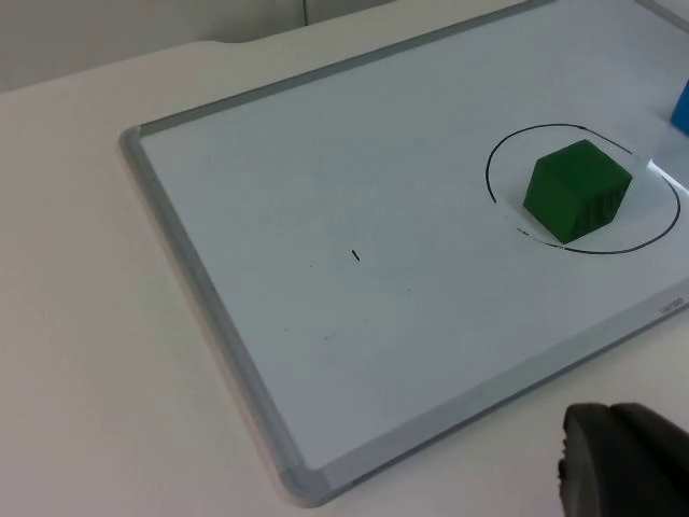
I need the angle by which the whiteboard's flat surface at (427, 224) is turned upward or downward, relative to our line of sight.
44° up
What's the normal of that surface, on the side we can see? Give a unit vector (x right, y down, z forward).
[-0.03, -0.66, -0.75]
